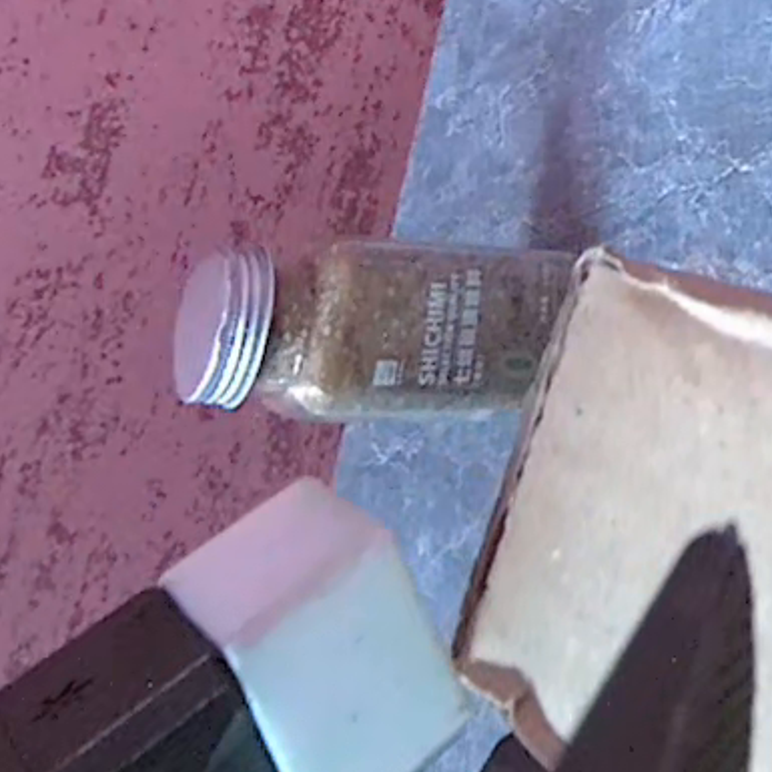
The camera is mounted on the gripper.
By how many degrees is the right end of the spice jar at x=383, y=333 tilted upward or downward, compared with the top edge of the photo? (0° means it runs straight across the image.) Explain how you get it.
Ends: right x=573, y=336; left x=173, y=330
Result: Down by 1 deg
